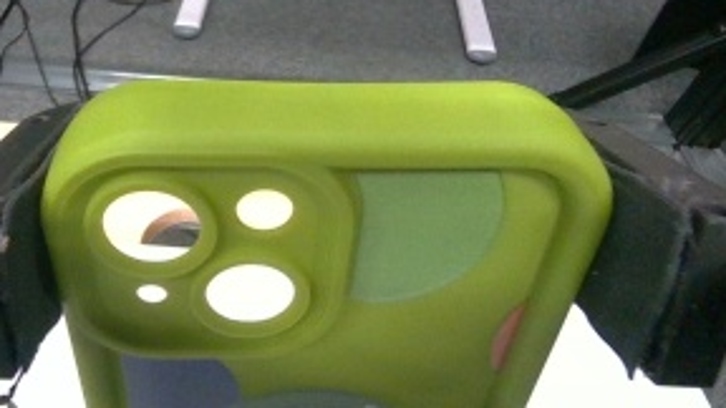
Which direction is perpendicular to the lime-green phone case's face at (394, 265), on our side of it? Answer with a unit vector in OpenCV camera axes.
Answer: (0.18, 0.58, -0.79)
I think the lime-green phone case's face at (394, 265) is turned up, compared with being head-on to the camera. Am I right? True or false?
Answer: false
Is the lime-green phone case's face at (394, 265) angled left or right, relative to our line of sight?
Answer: right
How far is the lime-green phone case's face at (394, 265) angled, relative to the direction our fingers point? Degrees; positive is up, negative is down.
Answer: -8
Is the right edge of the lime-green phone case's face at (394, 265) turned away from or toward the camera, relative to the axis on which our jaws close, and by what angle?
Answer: 0°
